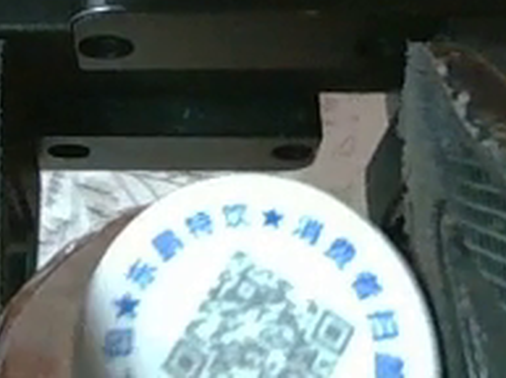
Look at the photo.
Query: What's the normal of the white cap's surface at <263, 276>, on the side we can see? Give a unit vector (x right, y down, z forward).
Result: [0.06, -0.32, -0.95]
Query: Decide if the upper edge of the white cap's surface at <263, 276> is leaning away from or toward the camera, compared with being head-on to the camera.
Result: Away
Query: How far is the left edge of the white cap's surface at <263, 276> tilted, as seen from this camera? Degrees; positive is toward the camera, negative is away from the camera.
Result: 4
